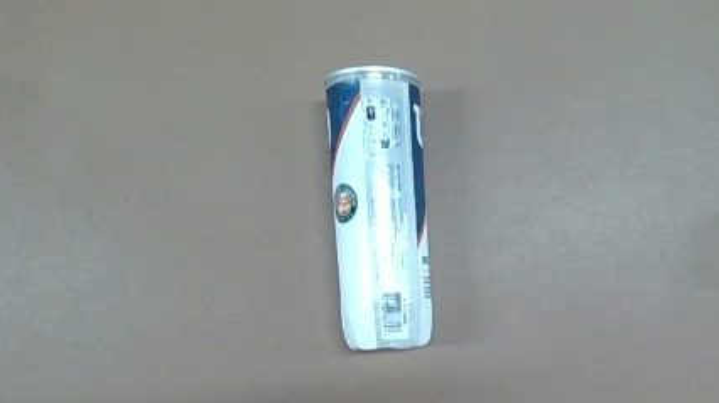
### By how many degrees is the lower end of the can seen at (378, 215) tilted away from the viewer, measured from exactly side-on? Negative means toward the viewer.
-6

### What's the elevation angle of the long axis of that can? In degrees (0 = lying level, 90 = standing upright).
0°

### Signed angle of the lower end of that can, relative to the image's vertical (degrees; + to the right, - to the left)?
5

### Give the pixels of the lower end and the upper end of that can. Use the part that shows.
(389, 348) and (367, 66)

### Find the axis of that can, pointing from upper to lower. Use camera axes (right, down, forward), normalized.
(0.06, 0.99, -0.12)

